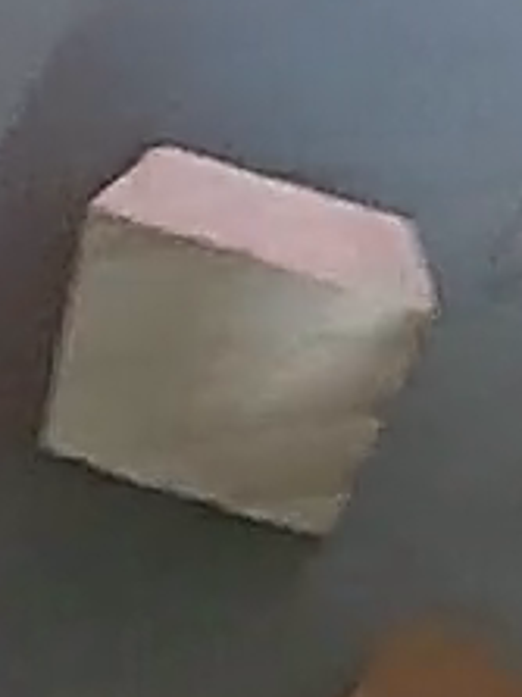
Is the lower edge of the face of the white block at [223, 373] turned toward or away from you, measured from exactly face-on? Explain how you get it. Normal (right, down, forward): [-0.21, 0.78, -0.59]
Result: Away from me
